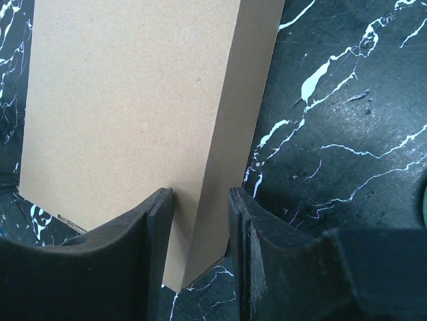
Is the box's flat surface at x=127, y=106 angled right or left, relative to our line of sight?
Left.

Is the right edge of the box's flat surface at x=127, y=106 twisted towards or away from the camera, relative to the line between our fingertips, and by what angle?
30° towards.

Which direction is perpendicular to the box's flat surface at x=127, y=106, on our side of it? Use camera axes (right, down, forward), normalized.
(-0.48, 0.04, -0.88)

